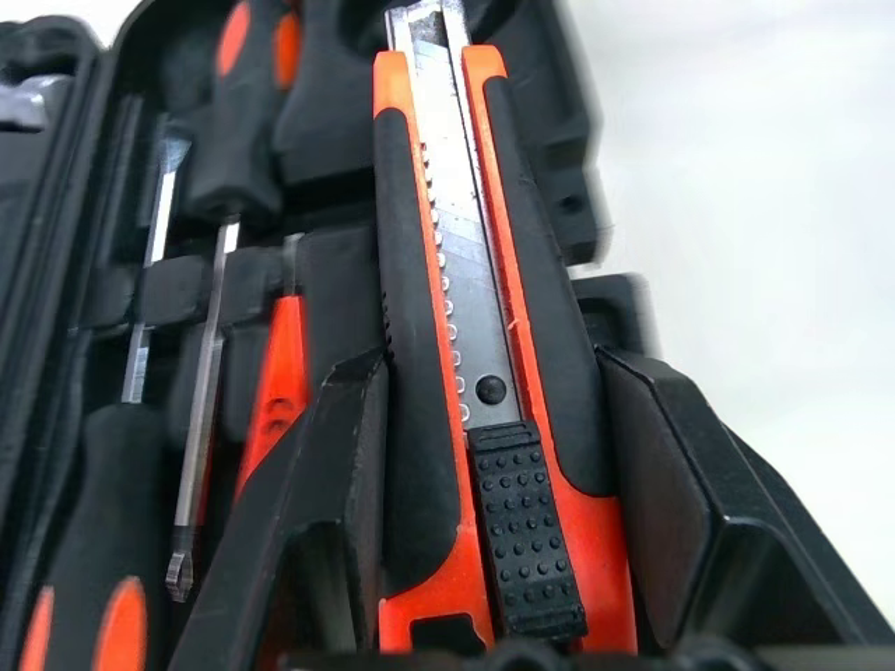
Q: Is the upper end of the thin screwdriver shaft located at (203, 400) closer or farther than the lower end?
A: Farther.
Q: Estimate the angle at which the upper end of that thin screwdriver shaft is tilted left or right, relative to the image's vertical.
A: 7 deg right.
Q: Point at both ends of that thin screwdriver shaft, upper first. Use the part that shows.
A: (227, 215) and (177, 601)
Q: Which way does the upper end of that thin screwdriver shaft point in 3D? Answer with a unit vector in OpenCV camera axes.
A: [-0.03, -0.93, 0.37]
